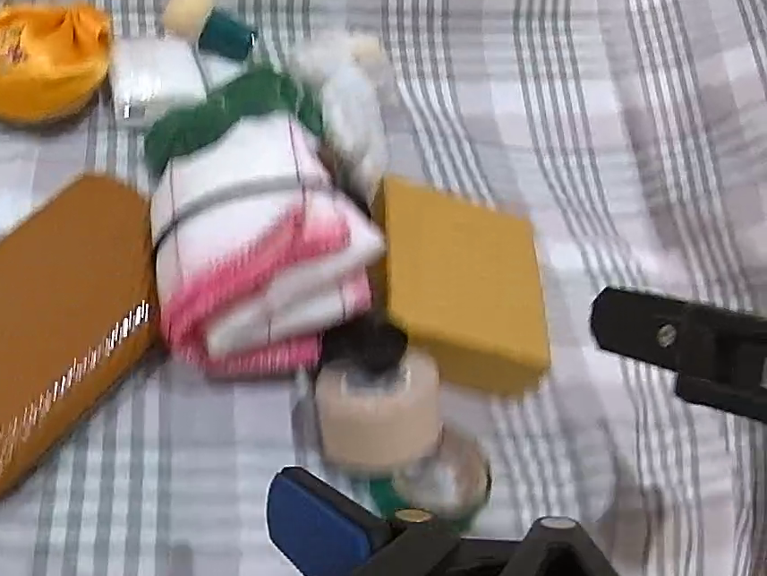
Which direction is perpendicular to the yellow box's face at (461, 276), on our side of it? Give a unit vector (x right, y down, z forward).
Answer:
(0.38, -0.55, -0.74)
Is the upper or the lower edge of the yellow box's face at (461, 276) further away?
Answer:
The upper edge.
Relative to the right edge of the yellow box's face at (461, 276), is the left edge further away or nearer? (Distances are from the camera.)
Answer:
Nearer.
